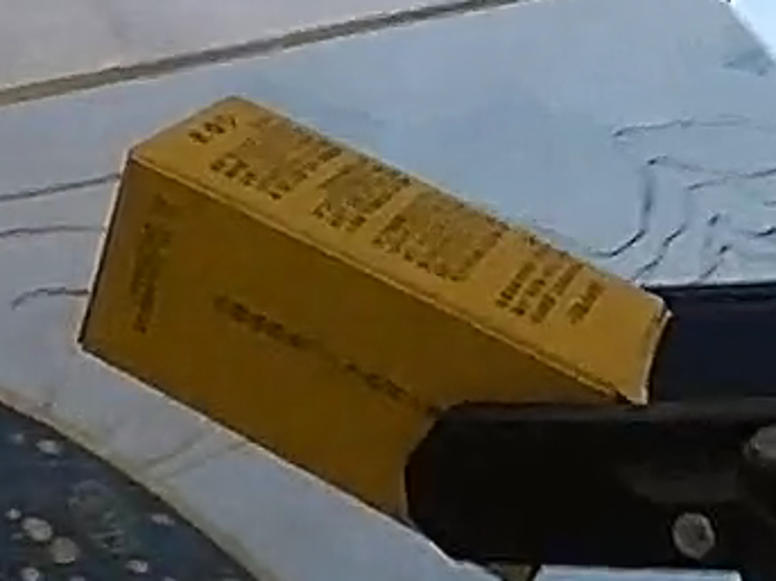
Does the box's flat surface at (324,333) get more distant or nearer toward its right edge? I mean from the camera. nearer
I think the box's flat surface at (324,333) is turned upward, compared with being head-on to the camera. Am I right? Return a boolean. false
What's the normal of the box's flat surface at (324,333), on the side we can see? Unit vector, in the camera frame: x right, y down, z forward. x=-0.36, y=0.40, z=-0.84
